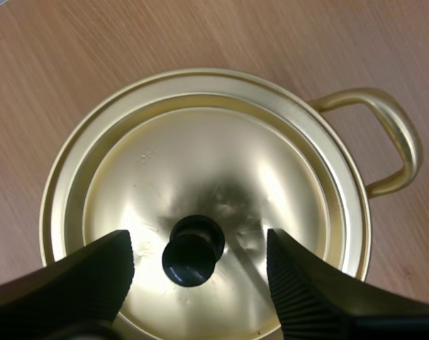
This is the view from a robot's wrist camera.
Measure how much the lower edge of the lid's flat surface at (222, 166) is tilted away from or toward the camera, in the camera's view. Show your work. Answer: Normal (right, down, forward): (-0.09, 0.06, -0.99)
Result: Away from the camera by 3°.
